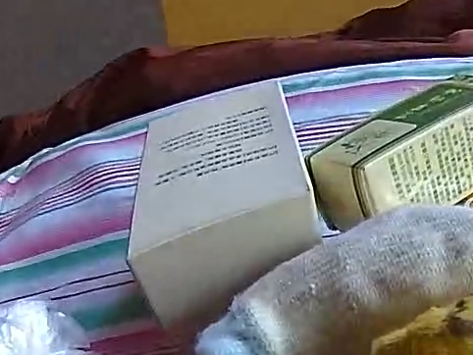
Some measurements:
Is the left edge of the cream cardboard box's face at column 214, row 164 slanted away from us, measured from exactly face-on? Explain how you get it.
Normal (right, down, forward): x=-0.28, y=-0.84, z=-0.46
Result: yes
